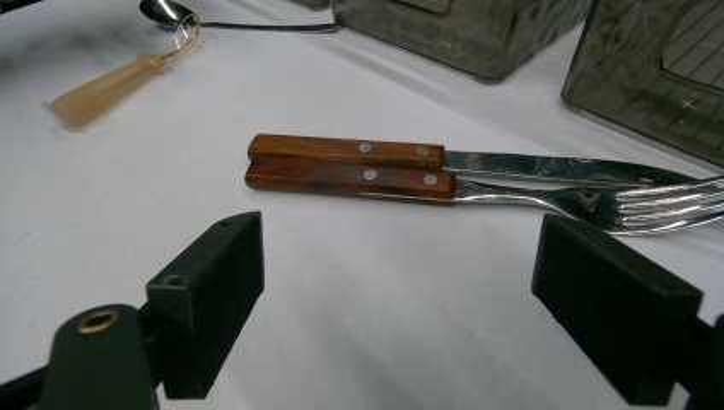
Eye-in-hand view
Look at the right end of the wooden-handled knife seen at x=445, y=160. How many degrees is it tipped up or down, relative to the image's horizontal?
down by 5°
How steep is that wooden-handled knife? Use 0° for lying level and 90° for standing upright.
3°
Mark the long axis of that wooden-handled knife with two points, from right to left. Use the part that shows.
x=692, y=181 and x=248, y=144
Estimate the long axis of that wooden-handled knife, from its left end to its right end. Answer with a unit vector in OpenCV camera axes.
[0.98, 0.11, -0.18]
